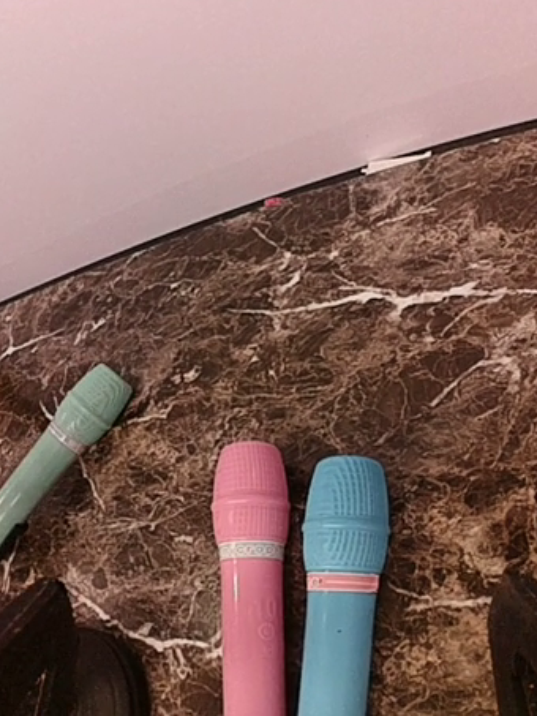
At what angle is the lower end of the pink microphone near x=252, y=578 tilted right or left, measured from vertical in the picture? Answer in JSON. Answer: {"direction": "right", "degrees": 1}
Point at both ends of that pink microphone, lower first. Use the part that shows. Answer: x=256, y=715 and x=250, y=441
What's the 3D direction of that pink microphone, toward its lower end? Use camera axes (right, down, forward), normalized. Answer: (0.02, 0.88, -0.48)
